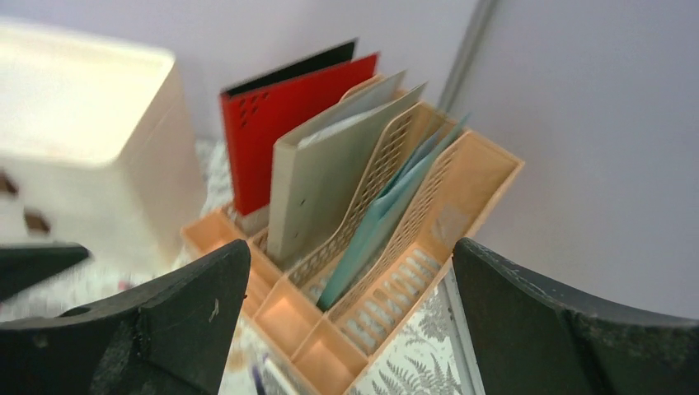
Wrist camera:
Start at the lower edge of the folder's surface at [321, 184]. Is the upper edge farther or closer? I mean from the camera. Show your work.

Normal (right, down, forward): [0.67, 0.65, -0.35]
Result: Closer

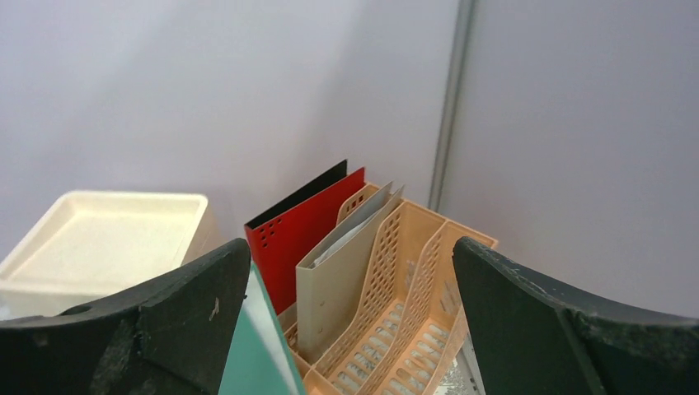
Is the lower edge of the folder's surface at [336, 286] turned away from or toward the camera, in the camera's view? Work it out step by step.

Normal (right, down, forward): [0.75, 0.44, -0.50]
Result: Away from the camera

